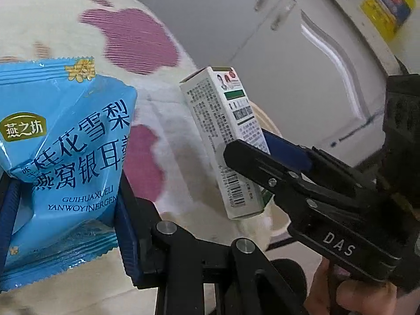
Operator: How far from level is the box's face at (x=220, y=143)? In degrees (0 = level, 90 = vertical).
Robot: 81°
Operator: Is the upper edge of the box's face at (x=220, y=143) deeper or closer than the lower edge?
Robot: closer
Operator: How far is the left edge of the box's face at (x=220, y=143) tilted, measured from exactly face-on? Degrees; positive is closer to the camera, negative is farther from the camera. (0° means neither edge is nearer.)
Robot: -24
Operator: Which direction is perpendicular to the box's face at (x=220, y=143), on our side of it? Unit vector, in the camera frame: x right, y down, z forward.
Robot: x=-0.43, y=0.26, z=-0.86
